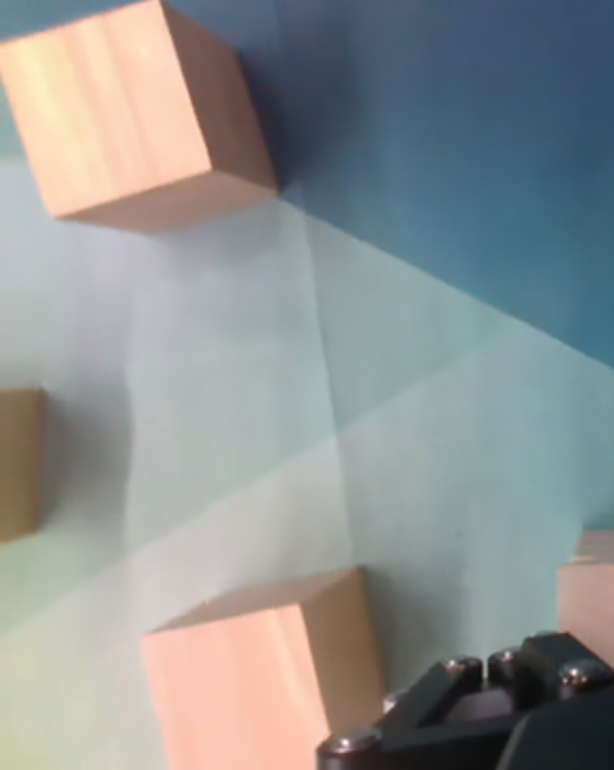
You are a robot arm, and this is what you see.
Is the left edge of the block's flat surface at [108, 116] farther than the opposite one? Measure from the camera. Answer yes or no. Yes.
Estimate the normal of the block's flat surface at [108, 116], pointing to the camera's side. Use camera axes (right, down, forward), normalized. x=-0.34, y=0.07, z=-0.94
